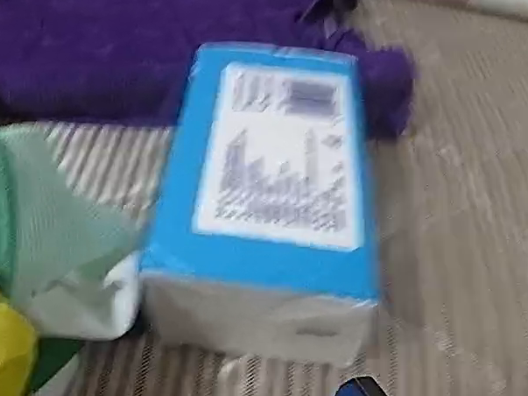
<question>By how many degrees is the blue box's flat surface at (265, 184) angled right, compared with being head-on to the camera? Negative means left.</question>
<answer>6</answer>
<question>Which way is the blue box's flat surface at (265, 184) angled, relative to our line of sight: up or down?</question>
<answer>Up.</answer>
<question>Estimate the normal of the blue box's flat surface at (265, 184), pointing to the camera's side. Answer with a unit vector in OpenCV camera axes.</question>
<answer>[0.08, -0.68, -0.73]</answer>
